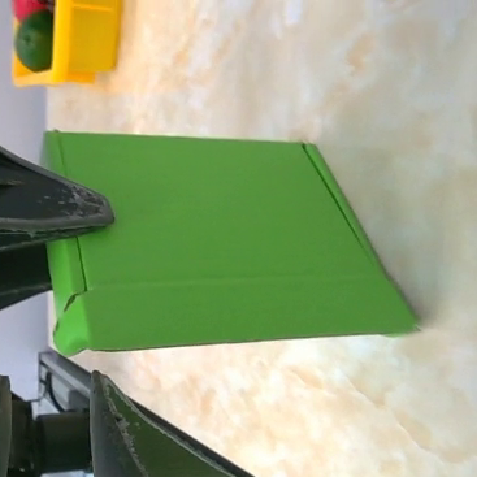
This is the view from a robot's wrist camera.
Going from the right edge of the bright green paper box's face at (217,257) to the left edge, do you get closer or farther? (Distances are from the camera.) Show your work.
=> Normal (right, down, forward): x=0.39, y=-0.63, z=-0.67
Result: Closer
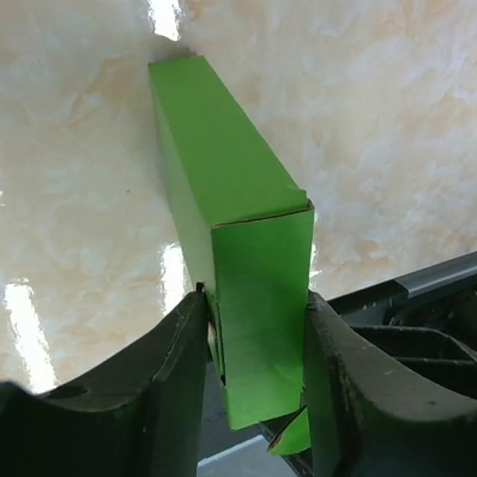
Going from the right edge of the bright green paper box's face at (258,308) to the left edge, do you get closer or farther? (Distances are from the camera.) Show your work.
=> Normal (right, down, forward): x=0.27, y=0.58, z=-0.77
Result: Closer
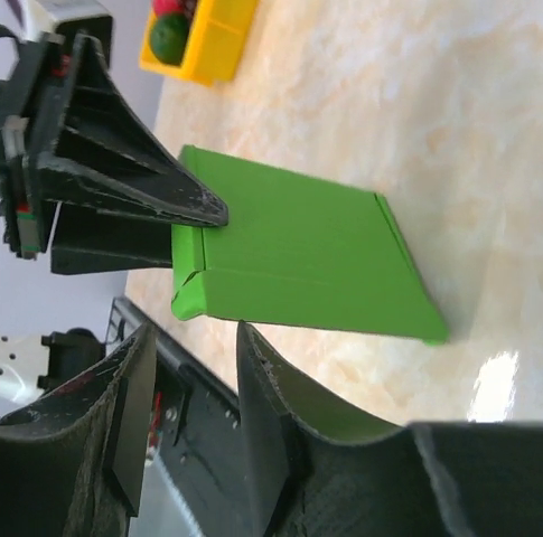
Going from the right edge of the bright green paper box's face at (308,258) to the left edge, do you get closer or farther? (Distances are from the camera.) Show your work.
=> Normal (right, down, forward): x=0.46, y=-0.57, z=-0.68
Result: Closer
